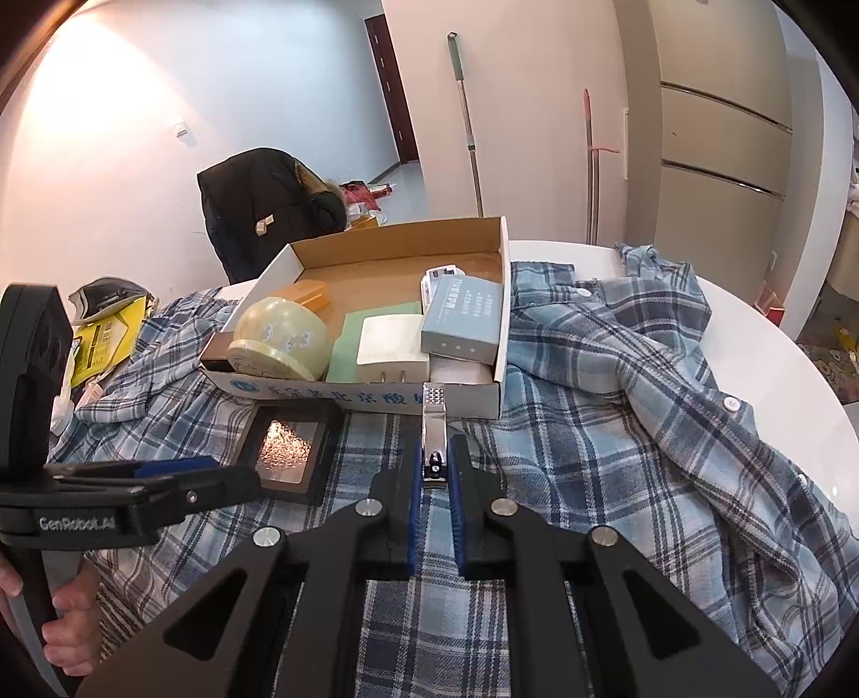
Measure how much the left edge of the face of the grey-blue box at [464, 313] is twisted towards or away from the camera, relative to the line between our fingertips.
2 degrees towards
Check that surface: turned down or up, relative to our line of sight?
up
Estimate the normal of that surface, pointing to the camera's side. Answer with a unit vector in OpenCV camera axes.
[0.03, -0.67, -0.75]
